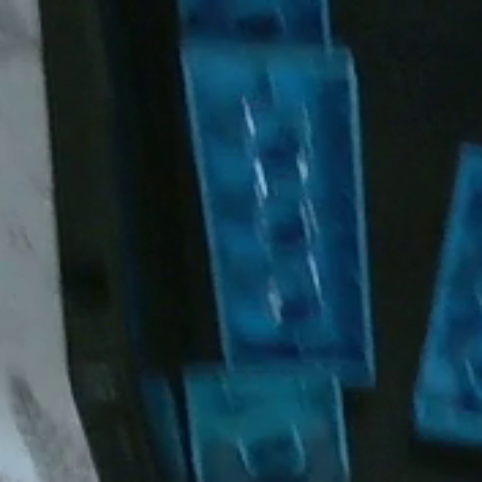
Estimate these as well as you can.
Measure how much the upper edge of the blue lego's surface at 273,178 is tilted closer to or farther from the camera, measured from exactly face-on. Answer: Farther by 6 deg.
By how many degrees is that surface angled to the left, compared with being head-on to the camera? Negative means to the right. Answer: -6
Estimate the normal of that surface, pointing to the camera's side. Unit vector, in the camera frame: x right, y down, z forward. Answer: [0.07, -0.06, -1.00]
